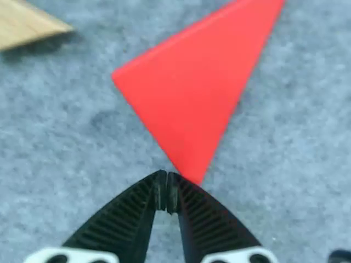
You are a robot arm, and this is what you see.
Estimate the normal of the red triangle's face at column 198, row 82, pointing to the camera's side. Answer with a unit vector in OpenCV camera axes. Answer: [0.01, 0.49, -0.87]
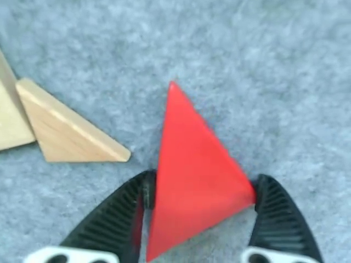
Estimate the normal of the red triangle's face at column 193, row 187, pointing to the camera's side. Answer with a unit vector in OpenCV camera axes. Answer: [-0.03, 0.35, -0.94]
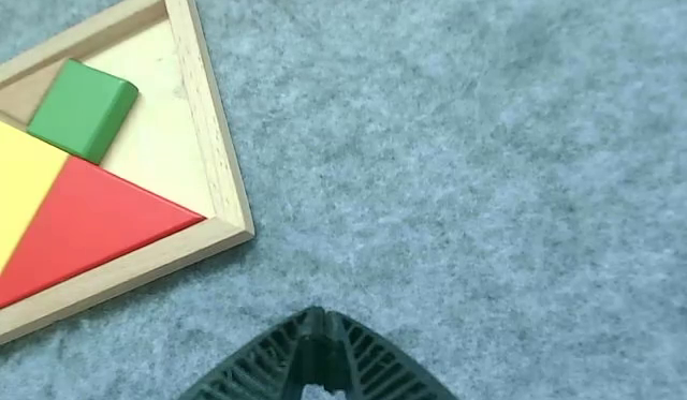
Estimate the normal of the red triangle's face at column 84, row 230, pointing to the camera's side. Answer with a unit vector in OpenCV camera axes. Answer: [-0.28, -0.32, -0.91]
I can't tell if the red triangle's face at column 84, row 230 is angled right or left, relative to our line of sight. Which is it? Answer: left
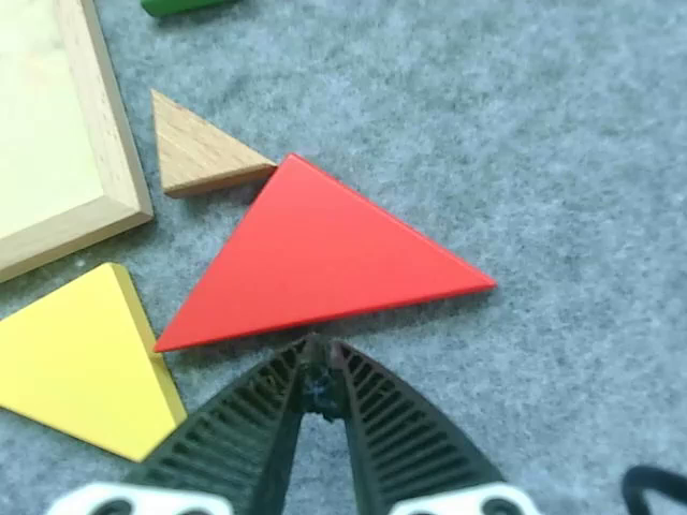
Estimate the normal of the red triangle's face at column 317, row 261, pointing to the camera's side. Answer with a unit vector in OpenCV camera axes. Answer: [-0.15, -0.15, -0.98]
